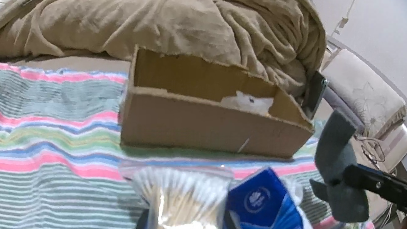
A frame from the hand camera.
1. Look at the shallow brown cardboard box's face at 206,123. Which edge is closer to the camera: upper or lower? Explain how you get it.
Normal (right, down, forward): x=0.19, y=0.68, z=-0.70
Result: The upper edge
